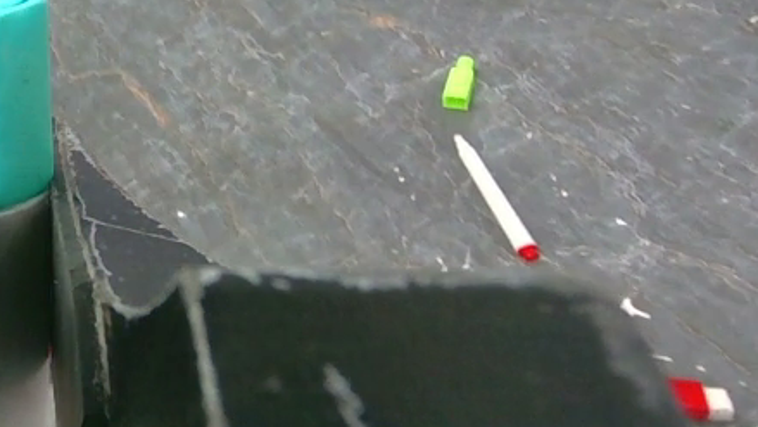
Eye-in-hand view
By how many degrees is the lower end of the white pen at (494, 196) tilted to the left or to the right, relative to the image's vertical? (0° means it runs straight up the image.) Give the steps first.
Ends: lower (534, 261); upper (456, 135)
Result: 32° to the right
